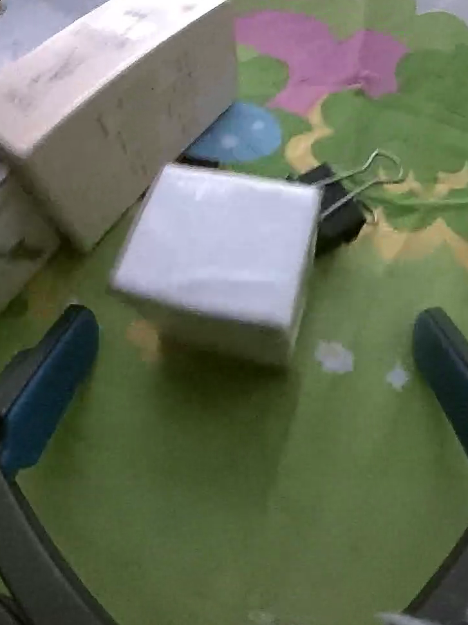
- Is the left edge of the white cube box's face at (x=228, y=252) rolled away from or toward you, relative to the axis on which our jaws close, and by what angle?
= Away from me by 4 degrees.
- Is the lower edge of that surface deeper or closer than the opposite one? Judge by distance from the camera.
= Closer.
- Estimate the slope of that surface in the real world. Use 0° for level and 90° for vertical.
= 2 degrees.
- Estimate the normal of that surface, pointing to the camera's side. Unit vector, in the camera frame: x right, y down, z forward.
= (-0.10, -0.32, -0.94)
